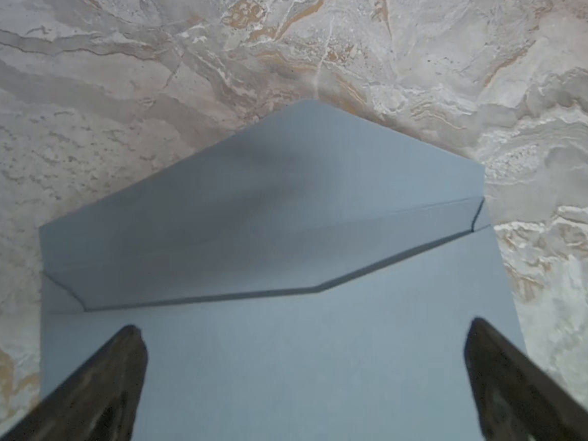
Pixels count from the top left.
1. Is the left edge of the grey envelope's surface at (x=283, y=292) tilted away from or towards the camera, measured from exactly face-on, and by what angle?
12° towards the camera
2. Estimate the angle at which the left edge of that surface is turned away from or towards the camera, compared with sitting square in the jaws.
16° towards the camera
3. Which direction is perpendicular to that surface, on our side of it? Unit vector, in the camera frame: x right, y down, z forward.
[0.24, -0.10, -0.97]
